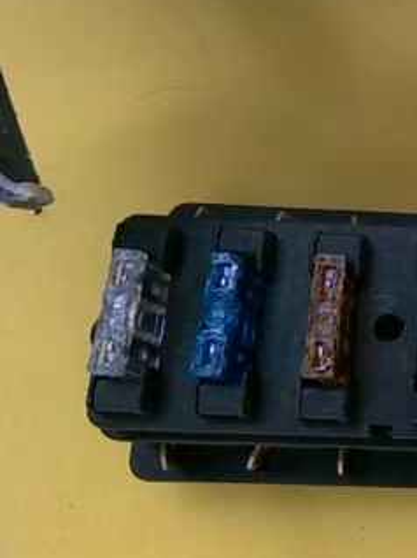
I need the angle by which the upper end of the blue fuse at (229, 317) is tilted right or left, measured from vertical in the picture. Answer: Right by 6°
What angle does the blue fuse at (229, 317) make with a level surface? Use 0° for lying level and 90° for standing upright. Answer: 2°
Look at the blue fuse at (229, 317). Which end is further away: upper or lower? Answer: Upper
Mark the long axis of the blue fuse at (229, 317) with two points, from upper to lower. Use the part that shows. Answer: (236, 253) and (222, 382)
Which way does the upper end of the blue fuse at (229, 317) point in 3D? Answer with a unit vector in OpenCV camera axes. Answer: [0.10, -0.97, 0.20]
